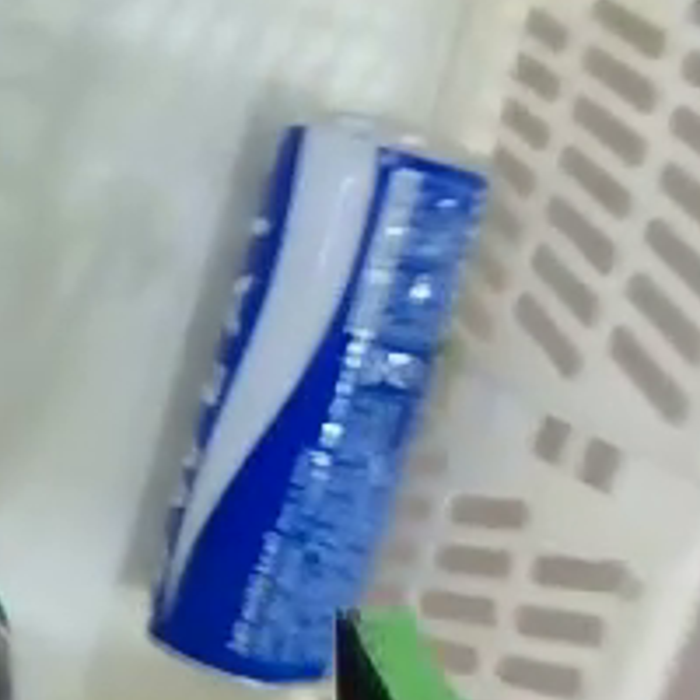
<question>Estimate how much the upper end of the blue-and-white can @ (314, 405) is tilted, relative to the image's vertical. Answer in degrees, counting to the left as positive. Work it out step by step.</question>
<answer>Ends: upper (398, 133); lower (220, 672)
Result: -18</answer>
